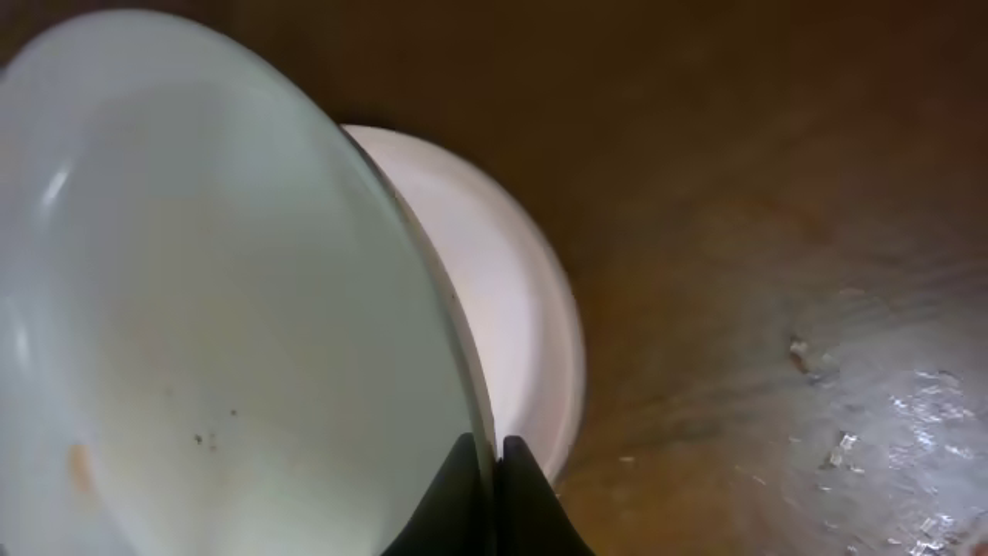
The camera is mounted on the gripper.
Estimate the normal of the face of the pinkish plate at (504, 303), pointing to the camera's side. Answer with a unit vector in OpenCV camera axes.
(-0.12, 0.12, -0.98)
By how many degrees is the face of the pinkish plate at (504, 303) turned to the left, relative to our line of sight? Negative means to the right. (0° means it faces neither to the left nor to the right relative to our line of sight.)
6
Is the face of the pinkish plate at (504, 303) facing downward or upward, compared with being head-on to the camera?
down
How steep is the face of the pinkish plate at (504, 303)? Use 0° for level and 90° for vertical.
2 degrees
